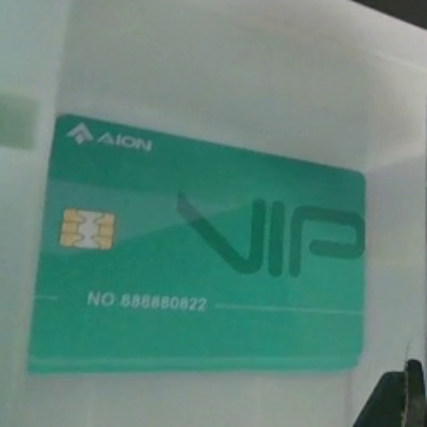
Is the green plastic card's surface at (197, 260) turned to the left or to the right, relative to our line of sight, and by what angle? to the right by 22°
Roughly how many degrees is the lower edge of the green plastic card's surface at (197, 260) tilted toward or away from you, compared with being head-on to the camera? toward me by 5°
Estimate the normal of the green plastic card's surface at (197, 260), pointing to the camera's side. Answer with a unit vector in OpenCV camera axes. (0.39, -0.13, -0.91)
